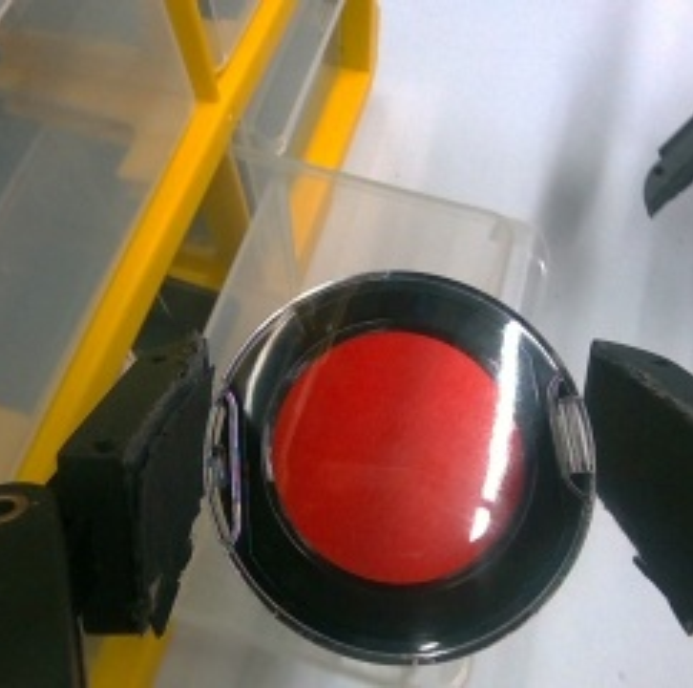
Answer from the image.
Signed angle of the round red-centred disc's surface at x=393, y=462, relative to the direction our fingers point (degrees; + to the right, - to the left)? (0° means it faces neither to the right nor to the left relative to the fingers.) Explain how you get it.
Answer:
Normal (right, down, forward): x=0.01, y=-0.30, z=-0.95
Fingers: x=0.00, y=-0.32, z=0.95
Result: 0
